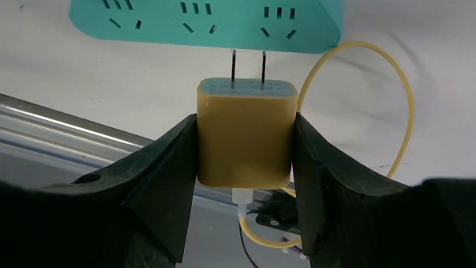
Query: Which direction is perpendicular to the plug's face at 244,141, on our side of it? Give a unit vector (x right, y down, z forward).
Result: x=-0.04, y=0.36, z=-0.93
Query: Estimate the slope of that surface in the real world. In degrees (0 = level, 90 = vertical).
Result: 32 degrees.
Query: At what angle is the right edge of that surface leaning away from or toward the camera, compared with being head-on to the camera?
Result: Toward by 1 degree.
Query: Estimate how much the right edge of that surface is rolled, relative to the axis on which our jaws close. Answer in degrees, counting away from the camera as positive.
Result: 2
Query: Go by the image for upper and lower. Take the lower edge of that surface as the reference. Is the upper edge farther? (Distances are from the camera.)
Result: No.
